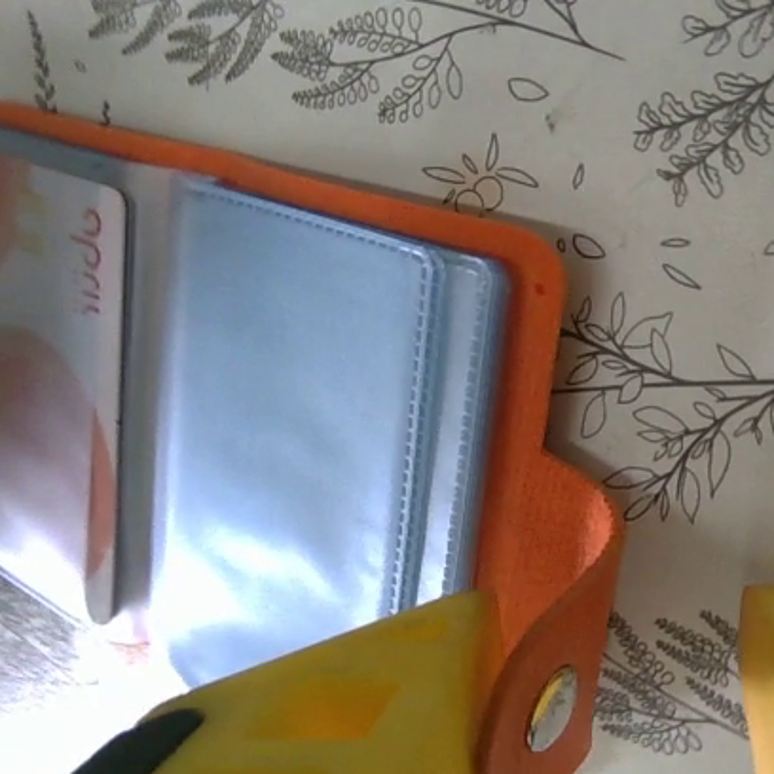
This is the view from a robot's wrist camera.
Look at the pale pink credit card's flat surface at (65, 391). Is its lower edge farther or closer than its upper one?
Farther
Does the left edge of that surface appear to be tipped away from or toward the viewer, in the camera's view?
Away
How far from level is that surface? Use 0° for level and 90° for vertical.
1°
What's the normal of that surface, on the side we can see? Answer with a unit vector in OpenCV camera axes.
[-0.66, 0.19, -0.72]
